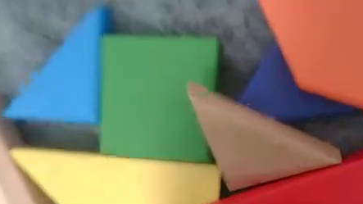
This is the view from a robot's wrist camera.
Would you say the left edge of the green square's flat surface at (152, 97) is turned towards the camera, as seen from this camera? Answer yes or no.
no
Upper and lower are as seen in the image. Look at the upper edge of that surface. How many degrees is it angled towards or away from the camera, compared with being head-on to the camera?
4° away
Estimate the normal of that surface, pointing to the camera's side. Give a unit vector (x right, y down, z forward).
(-0.26, -0.05, -0.96)
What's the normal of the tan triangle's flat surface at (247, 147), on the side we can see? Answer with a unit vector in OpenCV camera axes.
(-0.19, 0.39, -0.90)
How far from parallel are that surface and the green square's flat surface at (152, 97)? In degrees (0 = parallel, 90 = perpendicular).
26°
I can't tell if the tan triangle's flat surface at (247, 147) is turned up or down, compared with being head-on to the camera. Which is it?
down
